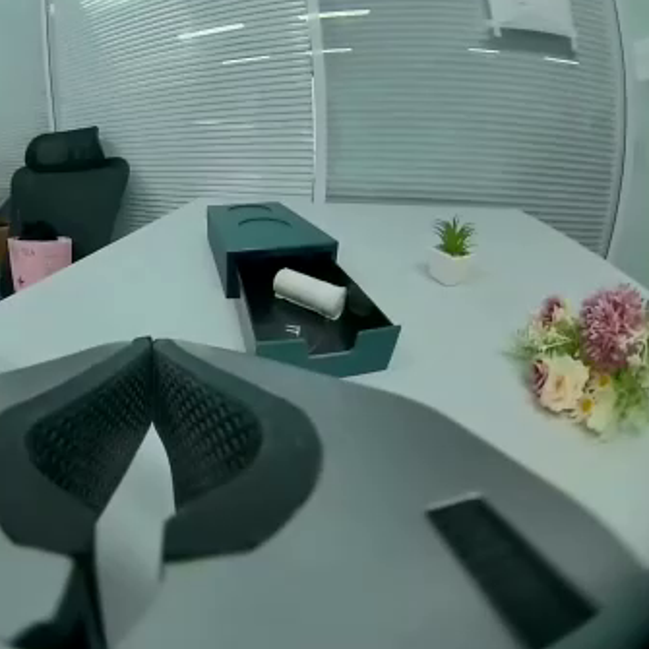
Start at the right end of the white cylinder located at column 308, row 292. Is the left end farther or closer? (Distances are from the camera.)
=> Farther.
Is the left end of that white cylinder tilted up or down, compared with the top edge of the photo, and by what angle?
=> 22° up.
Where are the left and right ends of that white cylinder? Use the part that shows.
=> column 274, row 279 and column 343, row 306
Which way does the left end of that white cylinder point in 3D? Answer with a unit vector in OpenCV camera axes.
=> [-0.88, -0.39, 0.26]
